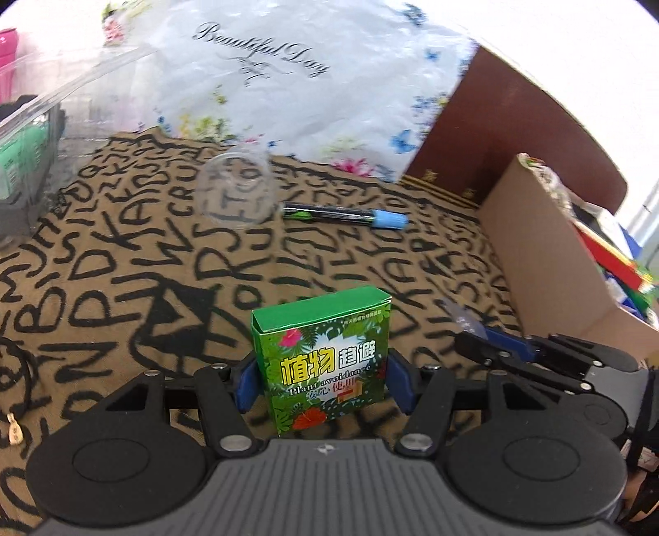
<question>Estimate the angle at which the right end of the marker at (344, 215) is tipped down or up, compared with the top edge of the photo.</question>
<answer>Down by 5 deg.</answer>
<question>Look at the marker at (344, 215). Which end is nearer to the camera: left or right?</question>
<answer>Left.</answer>
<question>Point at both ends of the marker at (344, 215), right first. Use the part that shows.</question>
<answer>(407, 222) and (280, 211)</answer>
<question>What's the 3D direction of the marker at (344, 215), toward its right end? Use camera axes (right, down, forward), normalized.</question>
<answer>[0.92, 0.01, 0.39]</answer>
